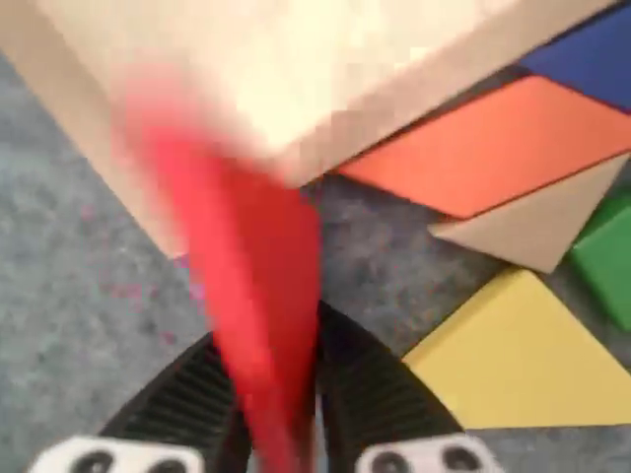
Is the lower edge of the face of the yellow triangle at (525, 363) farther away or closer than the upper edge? Farther away
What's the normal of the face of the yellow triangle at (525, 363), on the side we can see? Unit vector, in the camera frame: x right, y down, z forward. [-0.01, 0.28, -0.96]
